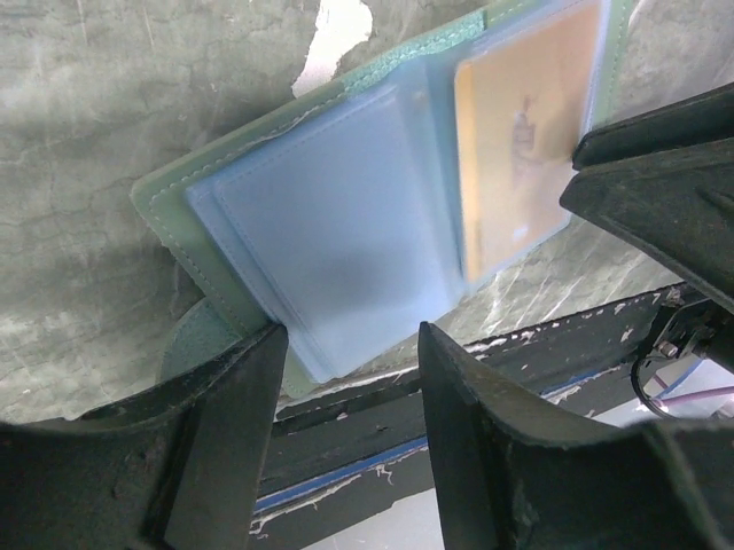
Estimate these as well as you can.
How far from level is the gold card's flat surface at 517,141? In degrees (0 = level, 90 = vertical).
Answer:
3°
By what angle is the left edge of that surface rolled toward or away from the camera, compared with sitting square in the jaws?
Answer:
toward by 31°
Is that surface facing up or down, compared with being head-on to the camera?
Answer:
down
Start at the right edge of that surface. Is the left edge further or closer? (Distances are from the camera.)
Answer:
closer
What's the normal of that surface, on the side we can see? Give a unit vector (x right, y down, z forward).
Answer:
(0.51, 0.53, -0.68)
